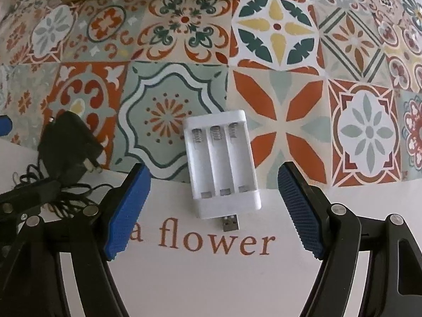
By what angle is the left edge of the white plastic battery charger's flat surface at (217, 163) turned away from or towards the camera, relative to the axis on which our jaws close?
Away by 3 degrees
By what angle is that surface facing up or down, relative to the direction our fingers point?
Up by 29 degrees
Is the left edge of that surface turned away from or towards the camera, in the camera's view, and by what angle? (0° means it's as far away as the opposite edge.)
Away by 2 degrees
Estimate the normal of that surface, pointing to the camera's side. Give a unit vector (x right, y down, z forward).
[-0.06, -0.02, -1.00]
